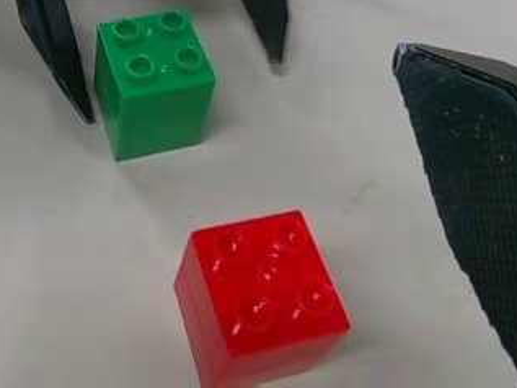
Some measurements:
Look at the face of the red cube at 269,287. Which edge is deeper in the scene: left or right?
The right edge
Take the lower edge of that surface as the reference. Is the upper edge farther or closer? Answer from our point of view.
Farther
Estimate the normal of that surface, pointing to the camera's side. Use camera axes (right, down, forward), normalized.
[0.24, -0.36, -0.90]
